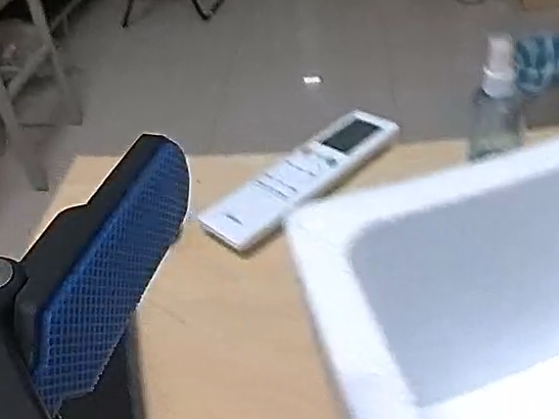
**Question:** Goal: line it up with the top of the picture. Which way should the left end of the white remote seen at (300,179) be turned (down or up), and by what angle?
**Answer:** turn it 36 deg up

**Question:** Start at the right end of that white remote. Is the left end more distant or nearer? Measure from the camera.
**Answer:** nearer

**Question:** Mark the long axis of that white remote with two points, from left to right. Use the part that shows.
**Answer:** (212,242) and (389,114)

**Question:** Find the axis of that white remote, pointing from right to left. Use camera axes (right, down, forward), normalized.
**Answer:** [-0.70, 0.53, -0.48]

